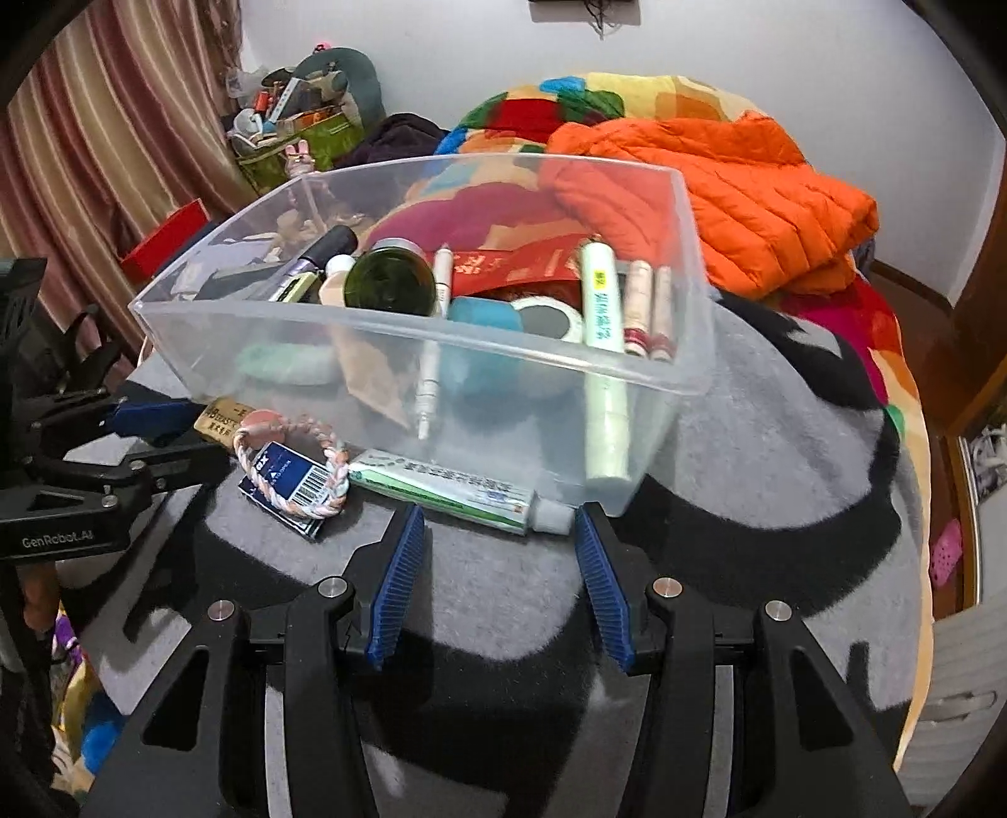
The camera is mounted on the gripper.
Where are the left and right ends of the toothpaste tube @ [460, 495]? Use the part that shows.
[350, 461] and [571, 524]
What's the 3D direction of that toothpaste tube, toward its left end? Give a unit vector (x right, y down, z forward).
[-0.96, -0.20, 0.21]
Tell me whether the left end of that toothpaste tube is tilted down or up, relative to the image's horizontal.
up
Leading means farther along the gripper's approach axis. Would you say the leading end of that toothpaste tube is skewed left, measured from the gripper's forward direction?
yes
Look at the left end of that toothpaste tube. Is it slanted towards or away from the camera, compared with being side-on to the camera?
away from the camera
